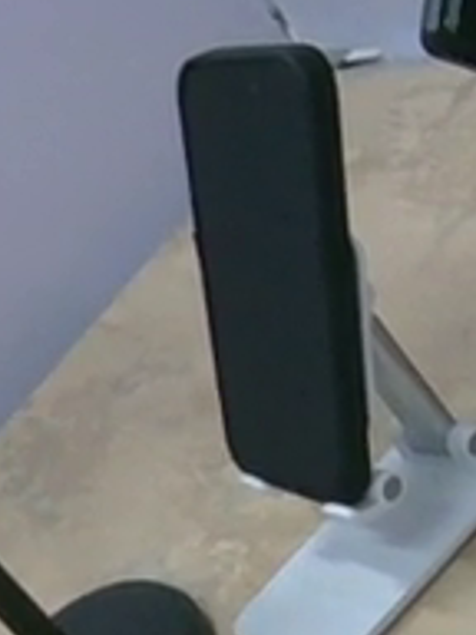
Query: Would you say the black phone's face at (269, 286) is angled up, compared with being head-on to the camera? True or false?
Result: False.
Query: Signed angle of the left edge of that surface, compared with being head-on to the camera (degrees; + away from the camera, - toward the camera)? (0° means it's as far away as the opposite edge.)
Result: 53
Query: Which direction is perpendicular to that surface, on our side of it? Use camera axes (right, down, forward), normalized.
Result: [-0.78, 0.27, -0.57]
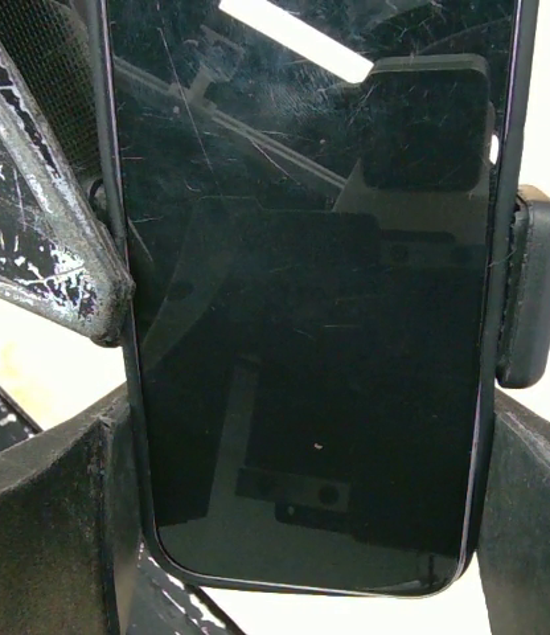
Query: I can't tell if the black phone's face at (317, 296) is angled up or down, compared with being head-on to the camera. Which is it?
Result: Down.
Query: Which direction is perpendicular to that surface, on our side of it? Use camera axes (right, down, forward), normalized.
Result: [-0.15, 0.29, -0.94]
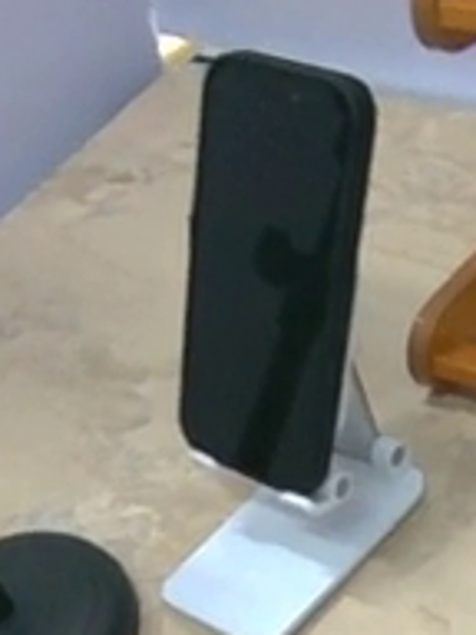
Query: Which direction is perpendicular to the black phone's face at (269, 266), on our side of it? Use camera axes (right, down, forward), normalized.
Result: [-0.67, 0.18, -0.72]
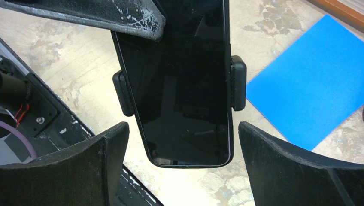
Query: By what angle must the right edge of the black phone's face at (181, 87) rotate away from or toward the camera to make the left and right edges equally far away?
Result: Turn it away from the camera by 7 degrees.
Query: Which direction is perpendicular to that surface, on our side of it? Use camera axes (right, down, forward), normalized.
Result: [-0.11, 0.44, -0.89]
